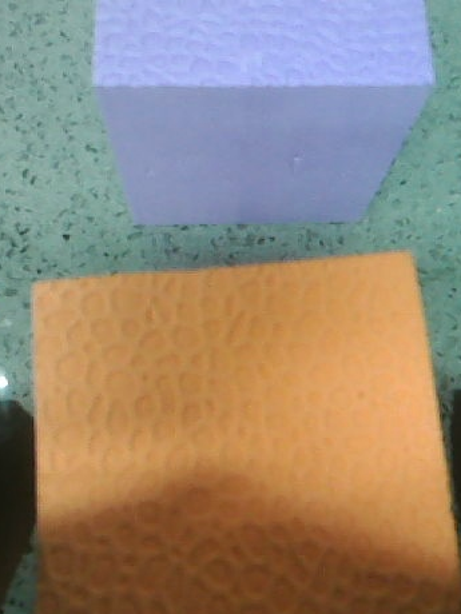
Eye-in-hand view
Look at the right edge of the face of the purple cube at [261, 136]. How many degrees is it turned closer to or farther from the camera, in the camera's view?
5° farther
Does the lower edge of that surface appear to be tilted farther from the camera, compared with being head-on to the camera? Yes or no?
yes
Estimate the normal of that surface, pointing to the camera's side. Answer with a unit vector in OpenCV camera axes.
[0.03, 0.96, -0.28]
